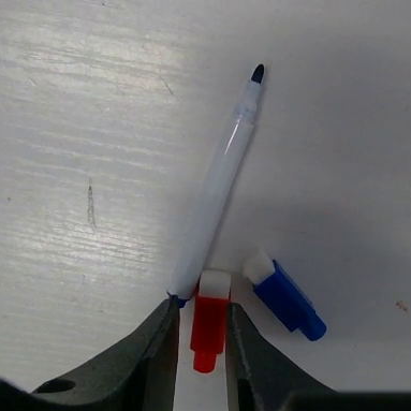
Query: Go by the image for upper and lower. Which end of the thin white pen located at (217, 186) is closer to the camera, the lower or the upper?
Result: upper
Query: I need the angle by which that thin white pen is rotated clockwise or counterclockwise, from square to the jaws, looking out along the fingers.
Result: 22° clockwise
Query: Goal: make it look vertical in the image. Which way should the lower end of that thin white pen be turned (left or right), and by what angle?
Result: turn it 20° right
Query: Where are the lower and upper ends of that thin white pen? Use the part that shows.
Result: (176, 299) and (262, 64)
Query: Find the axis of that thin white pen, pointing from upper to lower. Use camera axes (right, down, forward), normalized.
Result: (-0.33, 0.91, 0.26)
